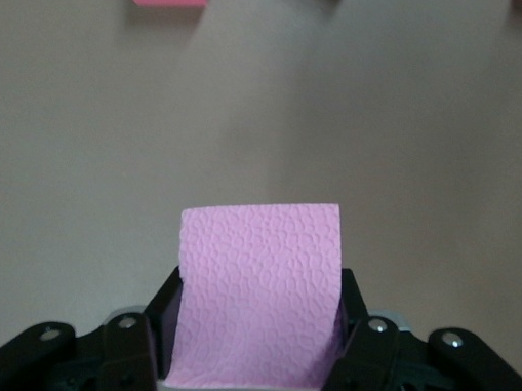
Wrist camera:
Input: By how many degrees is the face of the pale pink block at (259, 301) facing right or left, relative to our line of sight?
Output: 10 degrees left
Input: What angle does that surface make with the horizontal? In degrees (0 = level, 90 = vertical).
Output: 31 degrees
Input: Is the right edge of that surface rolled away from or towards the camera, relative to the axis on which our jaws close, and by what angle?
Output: 6 degrees towards
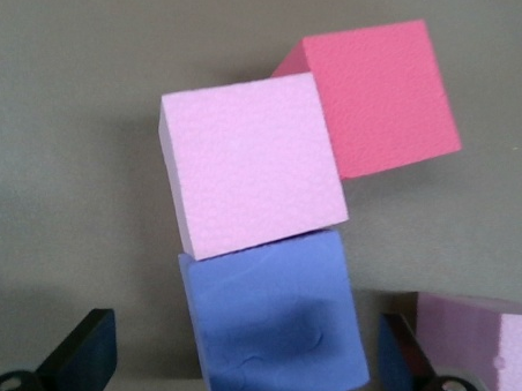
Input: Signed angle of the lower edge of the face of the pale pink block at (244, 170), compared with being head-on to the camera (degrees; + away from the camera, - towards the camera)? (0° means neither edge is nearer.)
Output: -8
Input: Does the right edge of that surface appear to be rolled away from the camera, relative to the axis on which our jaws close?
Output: yes
